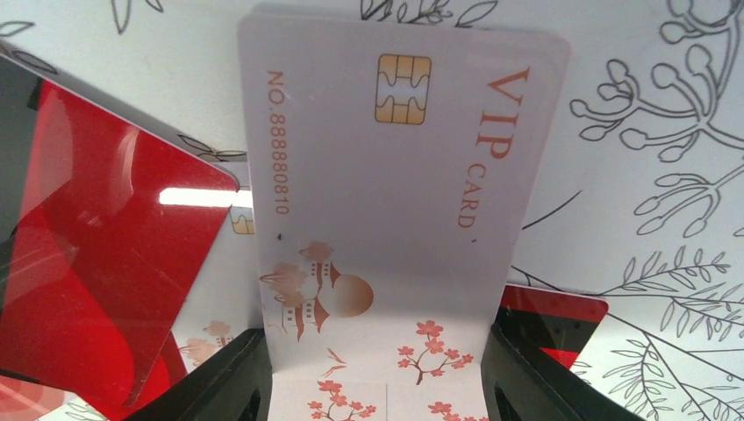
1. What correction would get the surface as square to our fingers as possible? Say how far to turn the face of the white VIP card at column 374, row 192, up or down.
turn it 4 deg up
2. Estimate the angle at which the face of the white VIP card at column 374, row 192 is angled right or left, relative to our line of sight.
1 deg left
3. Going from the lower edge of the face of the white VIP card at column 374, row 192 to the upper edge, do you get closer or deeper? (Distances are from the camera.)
closer
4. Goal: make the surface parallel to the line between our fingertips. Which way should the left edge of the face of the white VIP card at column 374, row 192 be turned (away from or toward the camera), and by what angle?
turn it 1 deg away from the camera
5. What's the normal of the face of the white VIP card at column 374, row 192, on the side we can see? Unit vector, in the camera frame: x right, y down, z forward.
x=-0.01, y=0.48, z=-0.88
